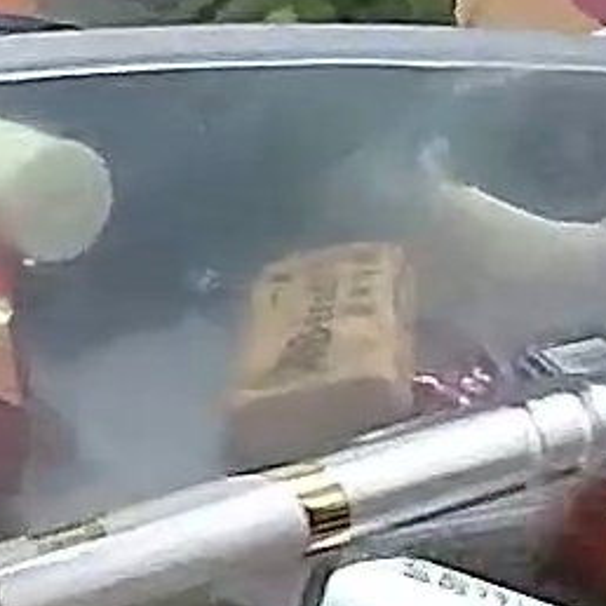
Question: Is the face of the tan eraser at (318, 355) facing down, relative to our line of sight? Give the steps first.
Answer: Normal (right, down, forward): x=0.46, y=0.55, z=-0.70
Result: Yes

